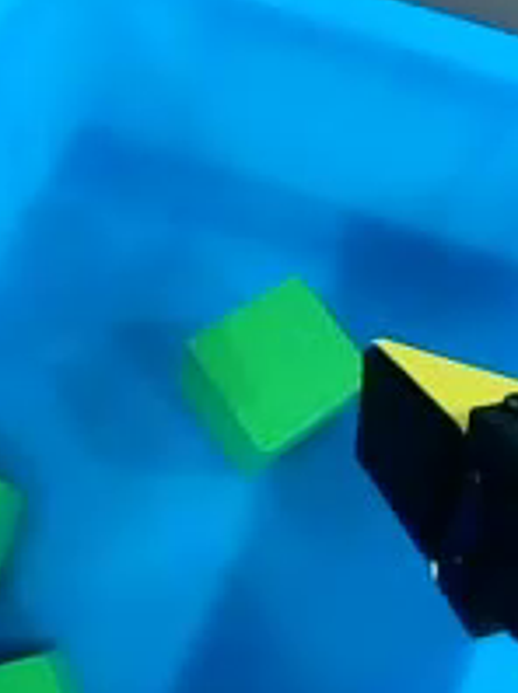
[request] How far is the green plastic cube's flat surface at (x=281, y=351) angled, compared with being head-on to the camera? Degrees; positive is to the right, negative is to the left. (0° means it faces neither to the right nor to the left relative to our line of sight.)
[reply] 11
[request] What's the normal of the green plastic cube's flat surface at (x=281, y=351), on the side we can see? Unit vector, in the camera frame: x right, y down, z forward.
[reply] x=0.15, y=-0.19, z=-0.97
